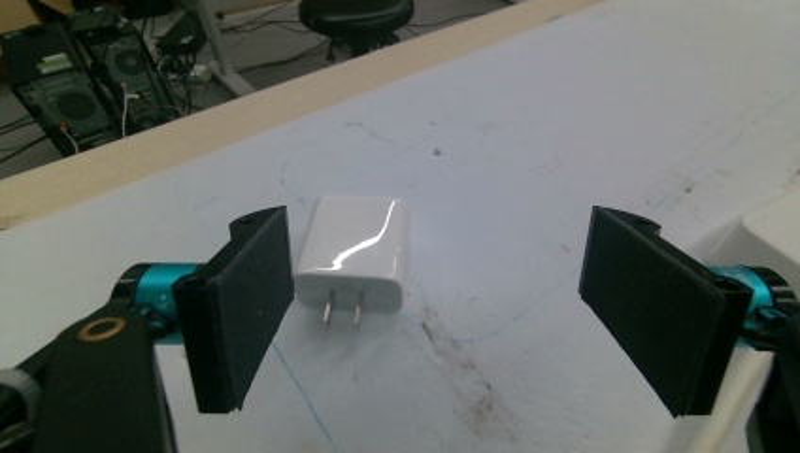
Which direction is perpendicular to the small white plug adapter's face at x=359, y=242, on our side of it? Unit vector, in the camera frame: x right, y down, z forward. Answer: x=0.00, y=-0.68, z=-0.73
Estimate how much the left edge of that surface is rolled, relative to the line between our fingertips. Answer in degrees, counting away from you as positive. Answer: 0
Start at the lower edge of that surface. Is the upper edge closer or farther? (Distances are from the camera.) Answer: Farther.
